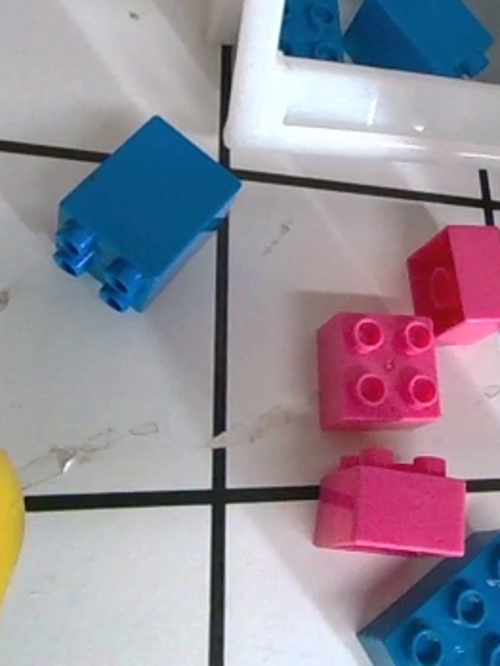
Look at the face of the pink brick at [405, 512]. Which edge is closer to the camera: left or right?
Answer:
left
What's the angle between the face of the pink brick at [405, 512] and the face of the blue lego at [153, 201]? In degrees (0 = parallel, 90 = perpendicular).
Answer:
4°
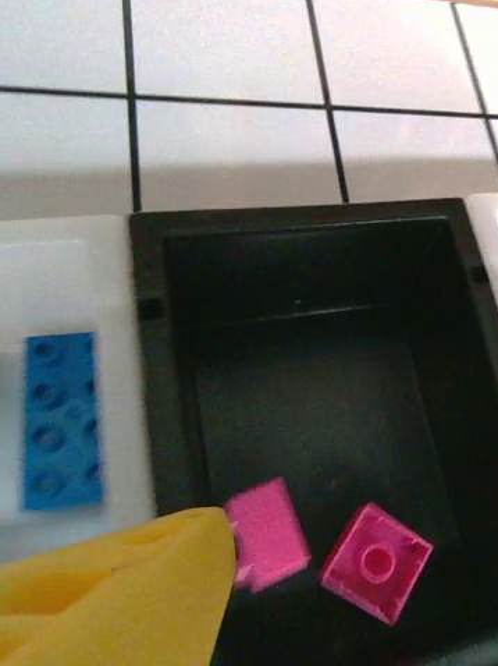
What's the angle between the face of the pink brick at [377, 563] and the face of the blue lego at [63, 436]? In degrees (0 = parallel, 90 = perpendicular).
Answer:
6°
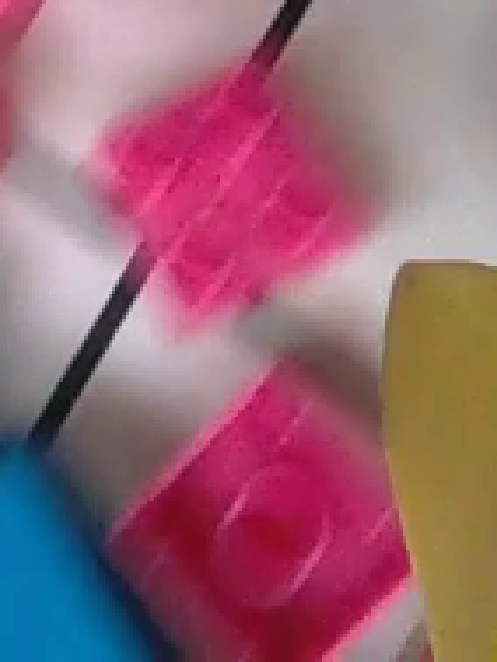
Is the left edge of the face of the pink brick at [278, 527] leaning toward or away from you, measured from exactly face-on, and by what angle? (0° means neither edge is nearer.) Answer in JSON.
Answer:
{"direction": "away", "degrees": 4}
